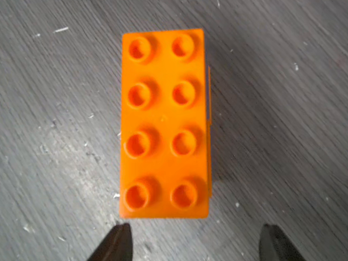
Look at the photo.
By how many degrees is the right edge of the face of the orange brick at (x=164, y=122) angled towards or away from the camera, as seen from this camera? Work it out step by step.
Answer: Normal (right, down, forward): (-0.17, -0.02, -0.99)
Result: towards by 12°
